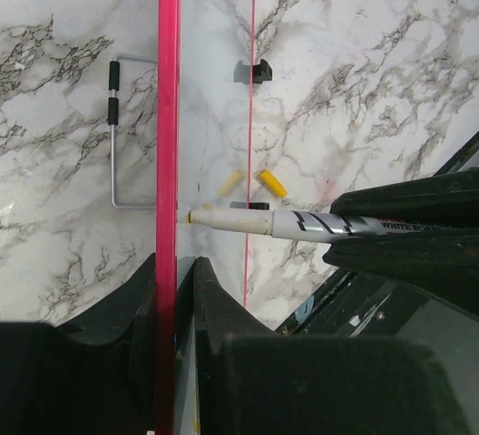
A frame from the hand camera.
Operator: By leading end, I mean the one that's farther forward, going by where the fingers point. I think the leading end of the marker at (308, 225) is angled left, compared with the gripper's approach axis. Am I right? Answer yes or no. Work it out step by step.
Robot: Ends: left (188, 218); right (455, 232)
Axis, right to left (right, down, forward): [-0.97, -0.05, 0.24]
Fingers: [-0.09, -0.76, 0.64]
Result: yes
